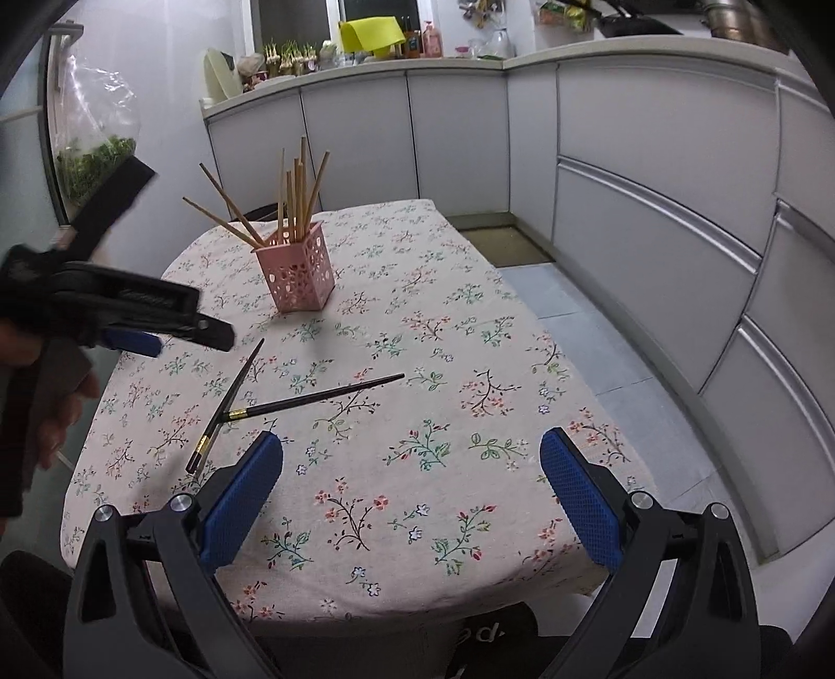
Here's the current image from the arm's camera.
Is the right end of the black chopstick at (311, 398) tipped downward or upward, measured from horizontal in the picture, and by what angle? up by 13 degrees
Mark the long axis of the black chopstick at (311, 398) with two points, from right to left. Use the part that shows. (404, 375) and (219, 419)
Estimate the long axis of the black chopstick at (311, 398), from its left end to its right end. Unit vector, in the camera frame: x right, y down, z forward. (0.96, -0.23, 0.16)
